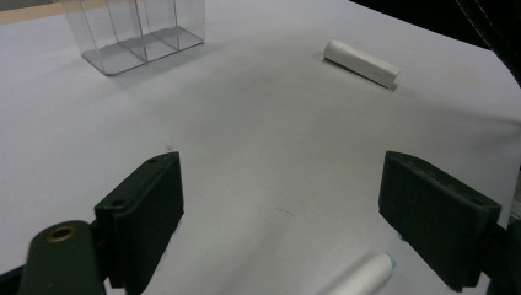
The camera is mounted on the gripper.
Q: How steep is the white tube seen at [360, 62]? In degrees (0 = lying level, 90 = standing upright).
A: 1°.
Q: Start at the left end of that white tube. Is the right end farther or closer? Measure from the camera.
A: Closer.
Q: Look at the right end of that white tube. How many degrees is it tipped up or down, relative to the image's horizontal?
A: 24° down.
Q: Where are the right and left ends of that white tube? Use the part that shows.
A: [396, 78] and [326, 47]
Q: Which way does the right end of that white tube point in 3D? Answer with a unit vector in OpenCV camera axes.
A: x=0.80, y=0.51, z=-0.32
